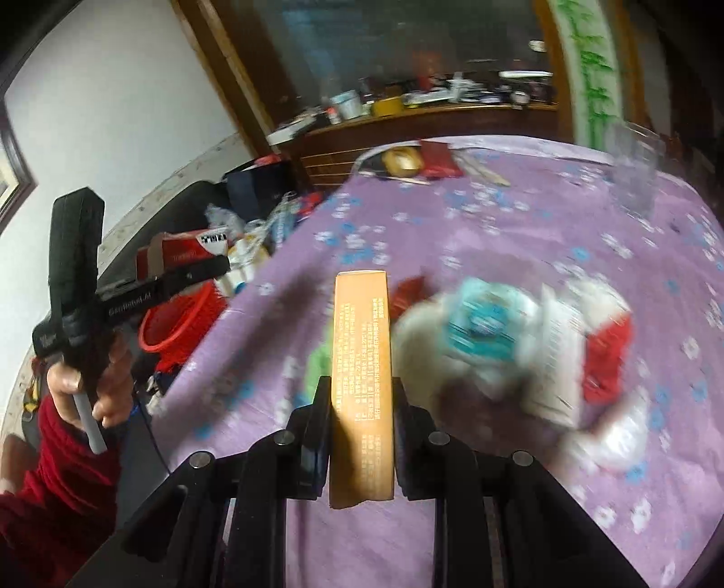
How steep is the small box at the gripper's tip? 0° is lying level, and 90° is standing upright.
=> 12 degrees
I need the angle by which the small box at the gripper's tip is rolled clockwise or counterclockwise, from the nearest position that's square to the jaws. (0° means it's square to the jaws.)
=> counterclockwise by 1 degree
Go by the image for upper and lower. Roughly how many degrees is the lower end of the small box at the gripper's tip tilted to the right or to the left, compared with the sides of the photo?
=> to the right by 1 degree
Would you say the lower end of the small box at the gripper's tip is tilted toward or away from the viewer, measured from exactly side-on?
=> toward the viewer
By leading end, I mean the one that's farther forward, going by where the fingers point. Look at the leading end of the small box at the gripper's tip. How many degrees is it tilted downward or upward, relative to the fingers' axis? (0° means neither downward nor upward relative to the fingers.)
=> upward by 46 degrees
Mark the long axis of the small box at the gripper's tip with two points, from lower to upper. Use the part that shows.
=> x=363, y=509 and x=360, y=271
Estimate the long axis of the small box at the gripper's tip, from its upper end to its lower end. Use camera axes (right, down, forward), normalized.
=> [0.02, 0.84, -0.54]
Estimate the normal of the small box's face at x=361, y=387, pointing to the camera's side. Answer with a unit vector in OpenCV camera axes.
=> [-0.03, -0.54, -0.84]
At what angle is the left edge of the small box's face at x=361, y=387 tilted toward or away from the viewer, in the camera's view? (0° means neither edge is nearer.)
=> away from the viewer by 2 degrees
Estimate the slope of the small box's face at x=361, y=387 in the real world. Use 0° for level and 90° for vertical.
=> 20 degrees
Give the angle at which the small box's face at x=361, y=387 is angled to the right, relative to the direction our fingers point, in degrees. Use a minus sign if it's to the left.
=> -4
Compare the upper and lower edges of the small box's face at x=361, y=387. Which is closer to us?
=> the lower edge
